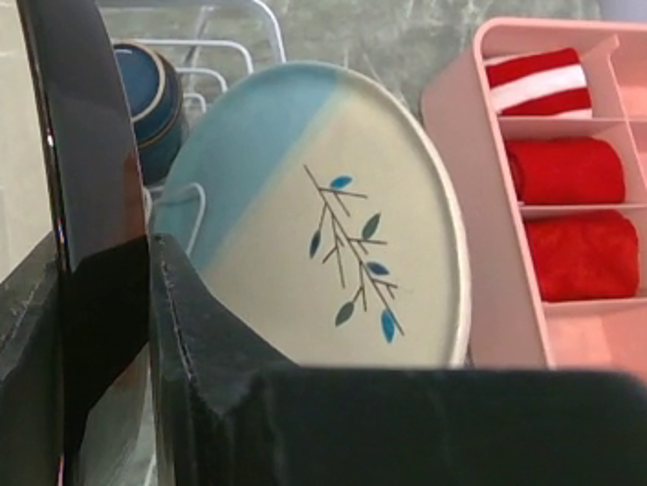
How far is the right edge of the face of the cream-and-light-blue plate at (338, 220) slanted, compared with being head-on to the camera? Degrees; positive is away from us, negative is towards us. -42
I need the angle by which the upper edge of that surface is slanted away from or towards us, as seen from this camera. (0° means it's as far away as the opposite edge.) 5° away from us
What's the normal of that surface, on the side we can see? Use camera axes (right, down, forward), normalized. x=-0.68, y=-0.05, z=-0.73
